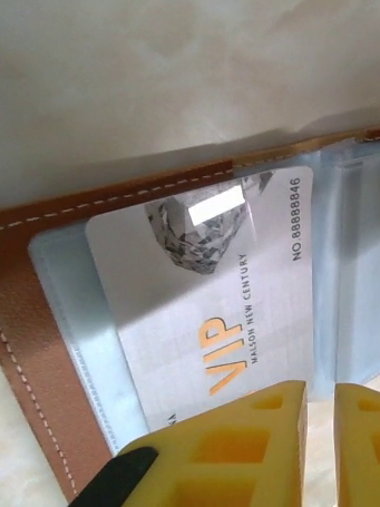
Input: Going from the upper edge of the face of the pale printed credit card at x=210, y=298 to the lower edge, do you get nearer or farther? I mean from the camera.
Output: Farther.
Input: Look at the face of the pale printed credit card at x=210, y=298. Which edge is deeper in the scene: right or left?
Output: Right.
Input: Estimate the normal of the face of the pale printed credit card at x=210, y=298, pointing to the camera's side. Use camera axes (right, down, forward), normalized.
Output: [0.32, 0.43, -0.84]
